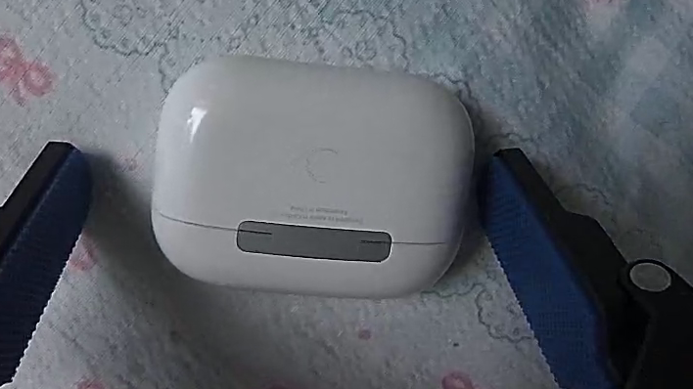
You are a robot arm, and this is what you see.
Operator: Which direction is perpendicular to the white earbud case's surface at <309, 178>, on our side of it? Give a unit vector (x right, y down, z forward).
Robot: (0.02, 0.17, -0.99)
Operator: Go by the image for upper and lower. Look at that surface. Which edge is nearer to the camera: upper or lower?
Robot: Upper
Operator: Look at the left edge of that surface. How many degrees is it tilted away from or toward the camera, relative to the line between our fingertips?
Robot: Away by 5 degrees
